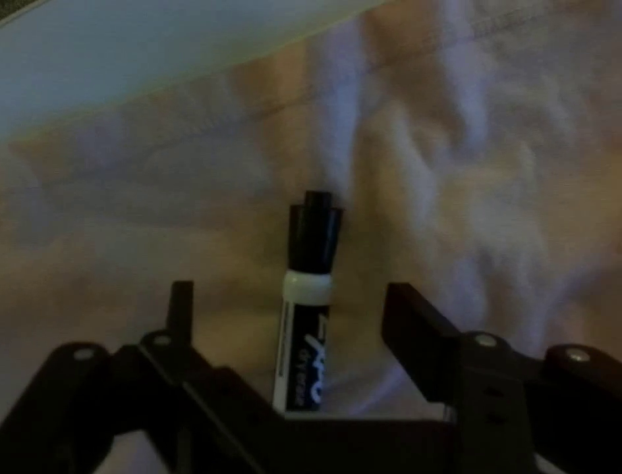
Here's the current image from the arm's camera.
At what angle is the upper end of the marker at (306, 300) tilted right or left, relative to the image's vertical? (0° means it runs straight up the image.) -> Right by 5°
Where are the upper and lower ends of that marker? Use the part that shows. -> (314, 191) and (297, 414)
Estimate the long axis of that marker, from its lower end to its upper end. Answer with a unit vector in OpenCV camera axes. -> (0.08, -1.00, -0.05)
